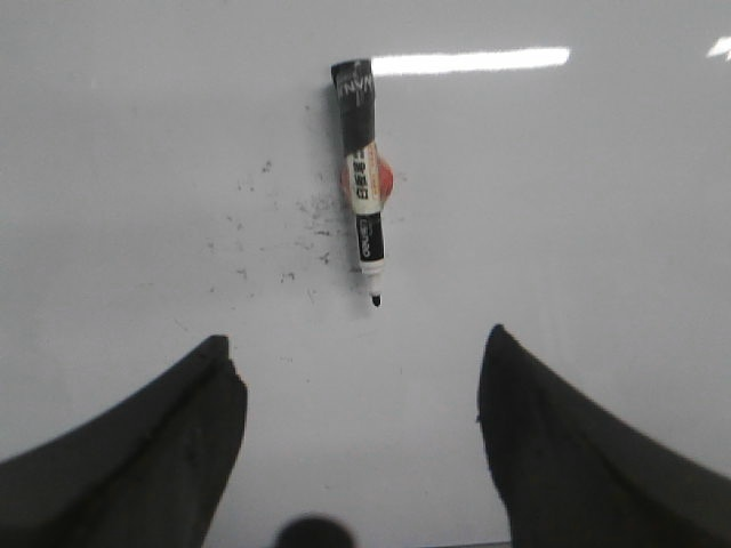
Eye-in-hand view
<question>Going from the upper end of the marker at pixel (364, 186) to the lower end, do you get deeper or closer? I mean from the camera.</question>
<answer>Deeper</answer>
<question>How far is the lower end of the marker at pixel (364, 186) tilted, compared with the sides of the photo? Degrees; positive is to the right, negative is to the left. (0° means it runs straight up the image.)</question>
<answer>6</answer>
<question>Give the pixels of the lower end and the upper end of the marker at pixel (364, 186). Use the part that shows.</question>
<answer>(376, 306) and (351, 60)</answer>
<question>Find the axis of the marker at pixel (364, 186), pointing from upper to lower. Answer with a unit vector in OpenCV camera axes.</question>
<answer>(0.10, 0.92, 0.37)</answer>
